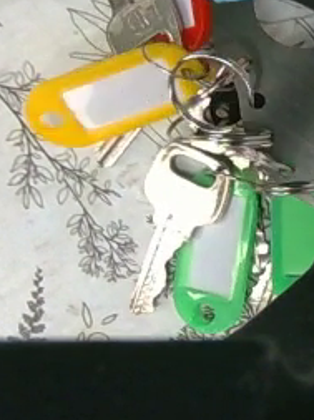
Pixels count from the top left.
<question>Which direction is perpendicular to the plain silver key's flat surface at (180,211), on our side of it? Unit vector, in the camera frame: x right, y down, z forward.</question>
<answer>[-0.45, 0.26, -0.85]</answer>
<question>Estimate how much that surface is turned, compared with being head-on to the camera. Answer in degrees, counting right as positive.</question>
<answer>-26</answer>
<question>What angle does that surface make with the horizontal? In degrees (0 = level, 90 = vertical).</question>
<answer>12°</answer>
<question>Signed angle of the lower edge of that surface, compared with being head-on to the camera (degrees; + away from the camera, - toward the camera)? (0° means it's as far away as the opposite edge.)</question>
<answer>17</answer>
